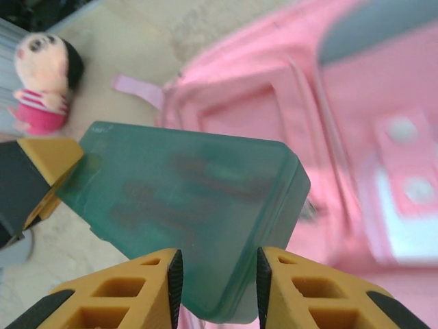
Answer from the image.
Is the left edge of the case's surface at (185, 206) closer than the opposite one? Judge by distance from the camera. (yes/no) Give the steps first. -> Normal (right, down, forward): [-0.55, -0.41, -0.73]
Result: No.
